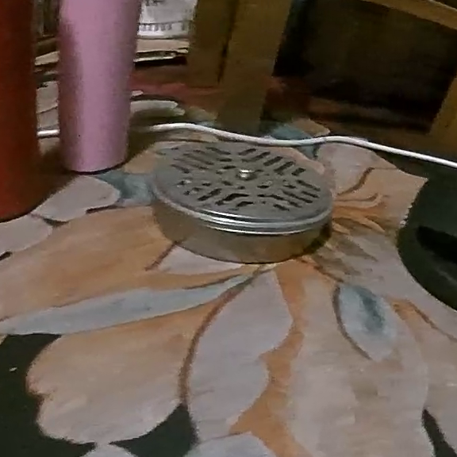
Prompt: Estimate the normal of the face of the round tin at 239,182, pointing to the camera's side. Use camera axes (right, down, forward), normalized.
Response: [0.14, -0.83, -0.55]

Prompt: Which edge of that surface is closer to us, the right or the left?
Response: the left edge

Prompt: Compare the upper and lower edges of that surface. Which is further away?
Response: the upper edge

